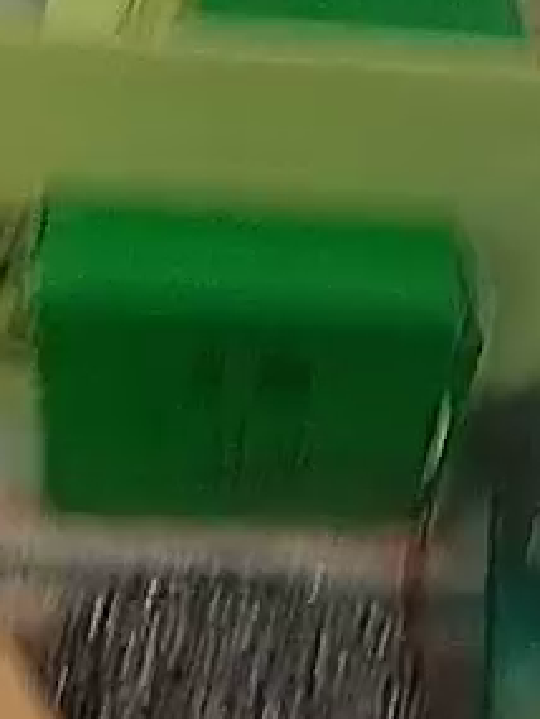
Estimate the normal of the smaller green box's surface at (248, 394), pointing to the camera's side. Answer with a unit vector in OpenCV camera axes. (-0.03, 0.77, -0.64)
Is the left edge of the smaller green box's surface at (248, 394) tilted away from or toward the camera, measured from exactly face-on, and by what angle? 4° away
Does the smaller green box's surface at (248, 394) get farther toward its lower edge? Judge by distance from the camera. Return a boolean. true
